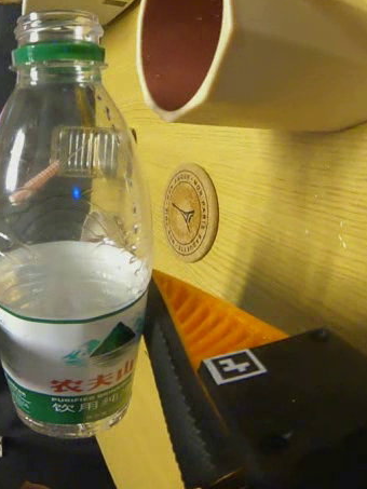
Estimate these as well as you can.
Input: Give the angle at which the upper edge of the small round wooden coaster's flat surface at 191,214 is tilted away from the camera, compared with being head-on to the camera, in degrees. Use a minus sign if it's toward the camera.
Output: -6
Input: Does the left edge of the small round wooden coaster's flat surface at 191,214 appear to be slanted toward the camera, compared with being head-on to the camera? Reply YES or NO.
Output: NO
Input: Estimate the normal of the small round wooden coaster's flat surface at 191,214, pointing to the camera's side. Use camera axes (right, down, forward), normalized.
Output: [-0.87, 0.09, -0.49]
